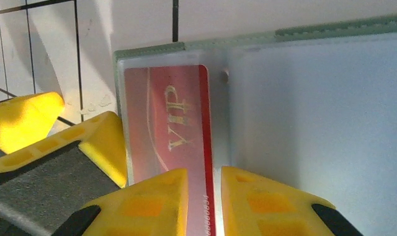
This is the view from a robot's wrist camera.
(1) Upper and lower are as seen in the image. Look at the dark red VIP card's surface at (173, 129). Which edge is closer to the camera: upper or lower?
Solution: Upper
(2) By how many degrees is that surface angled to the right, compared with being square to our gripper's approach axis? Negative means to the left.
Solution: -38
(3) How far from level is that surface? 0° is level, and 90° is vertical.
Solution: 3 degrees
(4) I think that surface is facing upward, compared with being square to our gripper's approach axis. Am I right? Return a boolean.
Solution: True
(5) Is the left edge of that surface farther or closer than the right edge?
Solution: Farther
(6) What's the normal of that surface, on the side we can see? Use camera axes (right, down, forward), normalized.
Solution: (-0.60, 0.17, -0.78)
